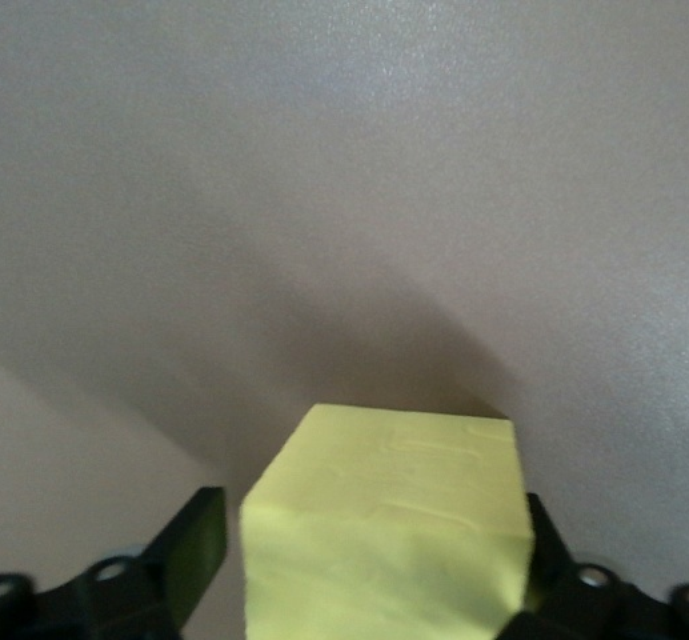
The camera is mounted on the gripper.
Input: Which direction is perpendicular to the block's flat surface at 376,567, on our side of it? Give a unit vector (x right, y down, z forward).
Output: [-0.19, 0.22, -0.96]
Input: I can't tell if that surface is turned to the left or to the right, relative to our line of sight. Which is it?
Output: Left
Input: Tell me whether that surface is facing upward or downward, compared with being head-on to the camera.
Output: Down
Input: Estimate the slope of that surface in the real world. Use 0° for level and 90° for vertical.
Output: 1 degree
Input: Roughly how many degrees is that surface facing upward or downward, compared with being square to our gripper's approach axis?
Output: 8 degrees down
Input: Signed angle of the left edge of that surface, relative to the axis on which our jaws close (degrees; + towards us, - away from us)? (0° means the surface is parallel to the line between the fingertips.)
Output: -5
